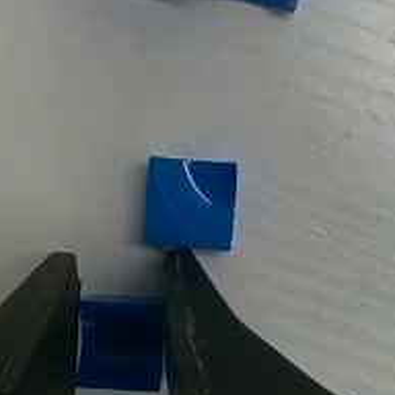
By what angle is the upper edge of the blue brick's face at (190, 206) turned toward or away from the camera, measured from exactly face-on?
1 deg toward
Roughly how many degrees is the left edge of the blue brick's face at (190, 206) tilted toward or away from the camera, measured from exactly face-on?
3 deg away
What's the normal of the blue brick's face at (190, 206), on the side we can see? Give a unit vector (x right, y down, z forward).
(-0.04, 0.01, -1.00)
